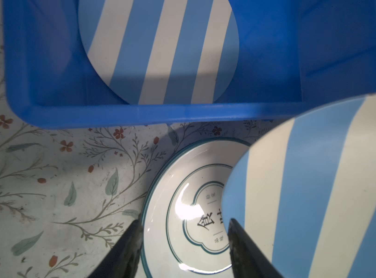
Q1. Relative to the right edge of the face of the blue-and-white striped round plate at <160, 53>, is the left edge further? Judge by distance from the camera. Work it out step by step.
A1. Normal (right, down, forward): [0.30, -0.03, -0.95]
Result: No

